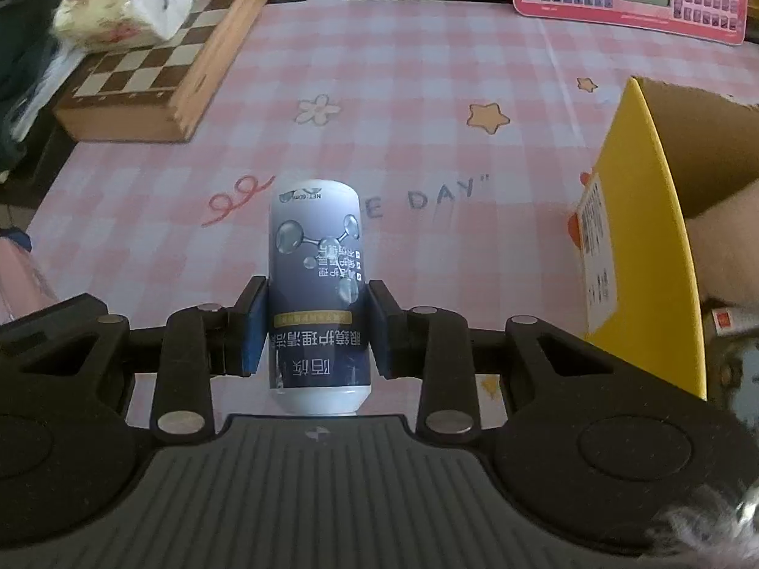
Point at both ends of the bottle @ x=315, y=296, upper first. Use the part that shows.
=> x=313, y=177 and x=317, y=413
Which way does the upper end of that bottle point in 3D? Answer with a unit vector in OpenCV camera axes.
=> [-0.06, -0.98, 0.20]
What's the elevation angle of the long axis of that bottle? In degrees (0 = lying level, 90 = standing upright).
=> 14 degrees
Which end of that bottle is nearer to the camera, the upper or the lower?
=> lower
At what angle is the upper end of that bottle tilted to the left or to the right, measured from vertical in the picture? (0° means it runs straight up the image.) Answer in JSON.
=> {"direction": "left", "degrees": 1}
